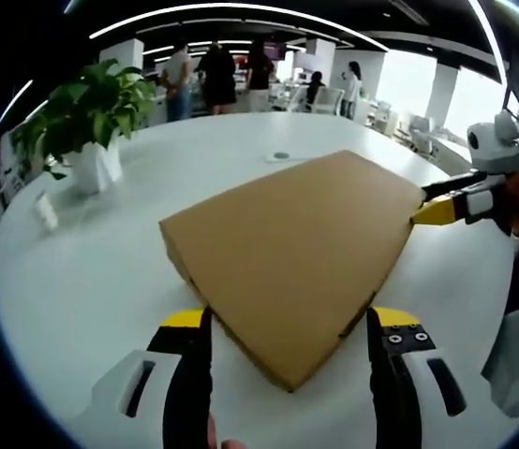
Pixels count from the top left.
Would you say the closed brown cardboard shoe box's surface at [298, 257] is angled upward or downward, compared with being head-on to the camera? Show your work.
Normal (right, down, forward): [0.01, -0.72, -0.69]
Result: up
